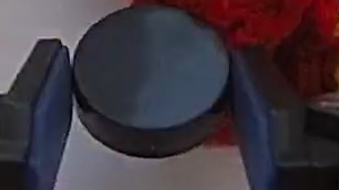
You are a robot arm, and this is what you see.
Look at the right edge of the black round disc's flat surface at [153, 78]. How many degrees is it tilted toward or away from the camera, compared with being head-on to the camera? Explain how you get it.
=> Normal (right, down, forward): x=-0.05, y=-0.58, z=-0.81
Result: Toward by 4°
